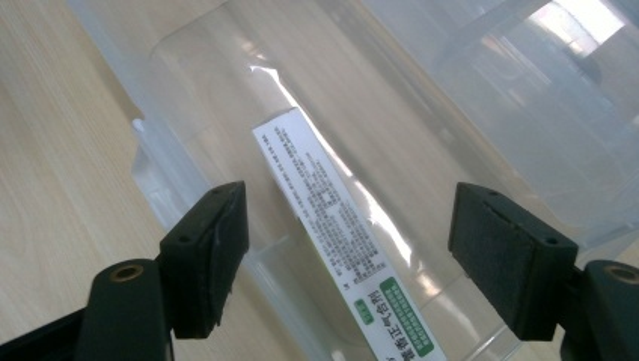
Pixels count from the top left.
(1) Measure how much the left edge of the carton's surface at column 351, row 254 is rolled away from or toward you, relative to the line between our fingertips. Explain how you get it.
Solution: Normal (right, down, forward): (-0.04, -0.21, -0.98)
Line between the fingertips: (1.00, 0.01, 0.01)
Result: Away by 3 deg
